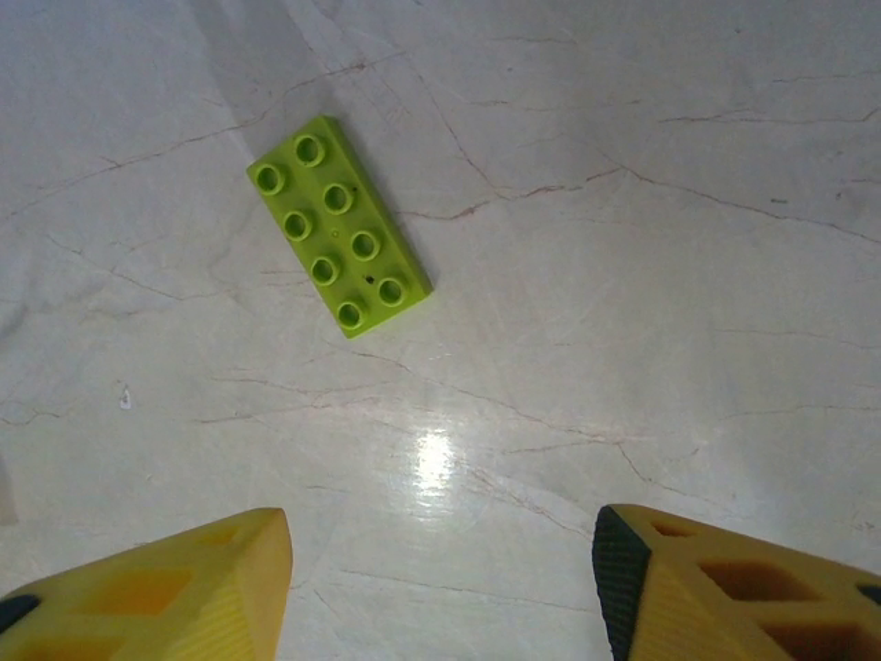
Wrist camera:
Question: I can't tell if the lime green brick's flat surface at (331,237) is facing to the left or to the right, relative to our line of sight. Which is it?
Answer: left

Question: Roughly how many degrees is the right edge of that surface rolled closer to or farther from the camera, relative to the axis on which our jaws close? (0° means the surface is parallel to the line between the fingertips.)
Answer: 11° closer

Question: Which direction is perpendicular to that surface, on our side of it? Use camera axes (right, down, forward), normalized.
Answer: x=-0.18, y=0.26, z=-0.95

